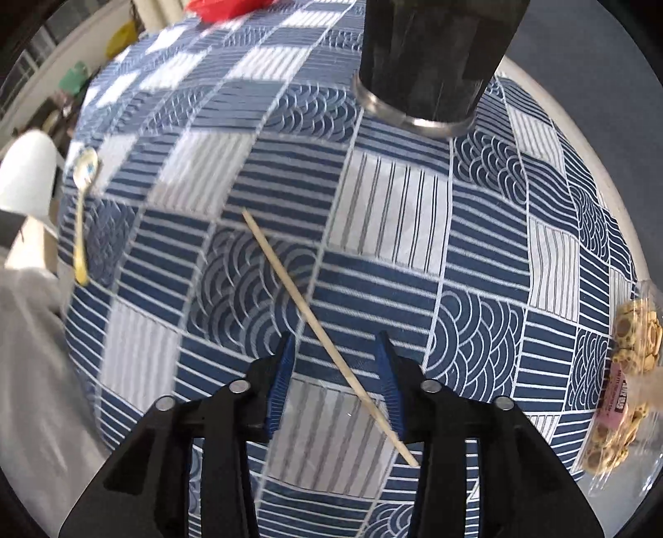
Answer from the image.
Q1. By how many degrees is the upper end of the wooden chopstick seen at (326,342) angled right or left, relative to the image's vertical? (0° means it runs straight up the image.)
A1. 34° left.

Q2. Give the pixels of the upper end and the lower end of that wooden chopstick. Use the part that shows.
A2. (243,209) and (416,467)

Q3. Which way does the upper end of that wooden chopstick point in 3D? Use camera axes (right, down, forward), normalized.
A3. [-0.55, -0.81, 0.19]

